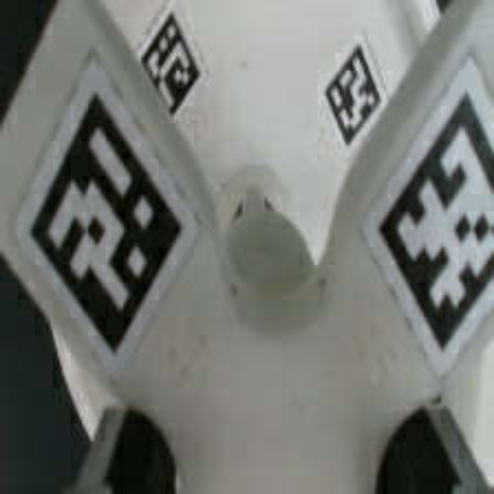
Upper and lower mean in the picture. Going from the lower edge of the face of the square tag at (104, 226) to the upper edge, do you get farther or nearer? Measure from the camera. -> nearer
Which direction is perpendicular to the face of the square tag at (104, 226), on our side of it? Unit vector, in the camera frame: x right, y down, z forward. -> x=0.04, y=0.32, z=-0.95
